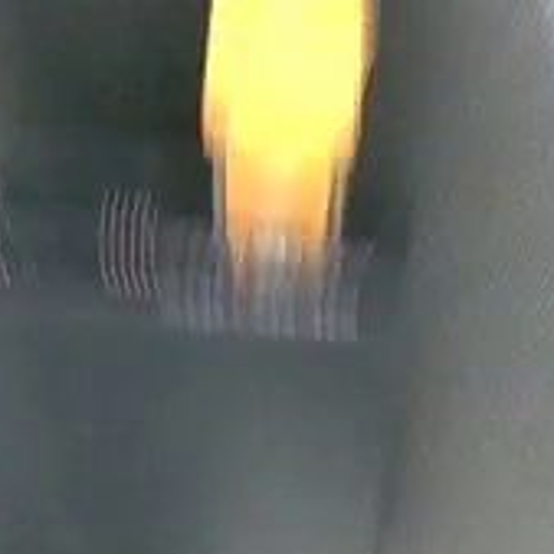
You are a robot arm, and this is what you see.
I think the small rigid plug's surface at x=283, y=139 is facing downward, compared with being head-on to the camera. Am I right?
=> Yes.
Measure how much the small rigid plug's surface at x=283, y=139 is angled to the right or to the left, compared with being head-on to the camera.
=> 4 degrees left.
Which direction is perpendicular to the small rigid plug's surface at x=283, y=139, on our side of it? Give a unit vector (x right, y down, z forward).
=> (-0.07, 0.36, -0.93)
